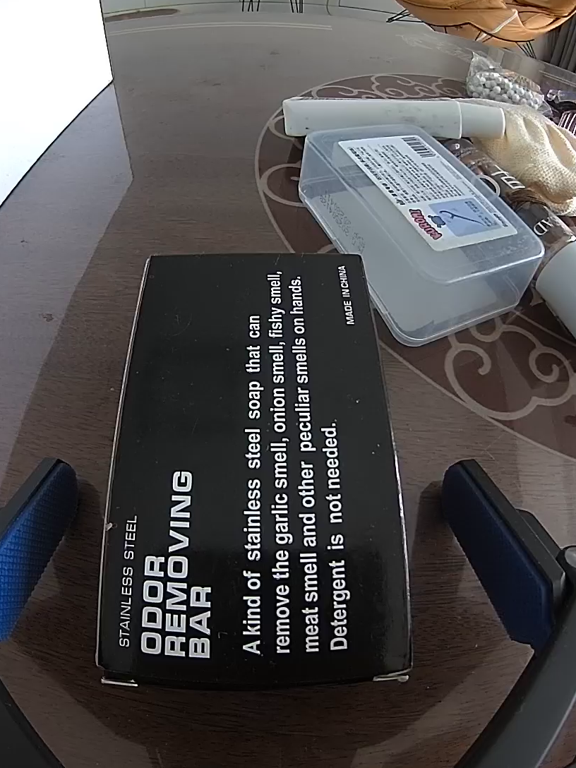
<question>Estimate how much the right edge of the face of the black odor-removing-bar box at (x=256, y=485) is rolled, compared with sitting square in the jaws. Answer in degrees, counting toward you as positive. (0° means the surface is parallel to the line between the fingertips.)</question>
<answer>0</answer>
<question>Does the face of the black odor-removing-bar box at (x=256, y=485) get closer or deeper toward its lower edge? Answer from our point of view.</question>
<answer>closer</answer>
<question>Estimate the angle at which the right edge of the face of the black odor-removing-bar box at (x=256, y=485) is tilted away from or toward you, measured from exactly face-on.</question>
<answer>0 deg</answer>
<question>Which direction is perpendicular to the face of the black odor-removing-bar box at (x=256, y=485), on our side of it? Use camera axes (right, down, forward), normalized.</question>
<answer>x=0.07, y=-0.49, z=-0.87</answer>
